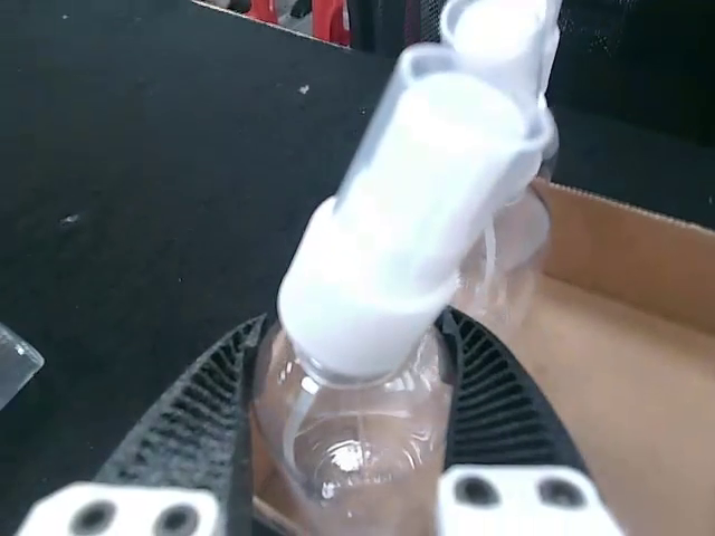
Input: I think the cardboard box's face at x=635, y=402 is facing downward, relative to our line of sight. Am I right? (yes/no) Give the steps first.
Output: Normal (right, down, forward): (-0.08, -0.60, -0.80)
Result: no
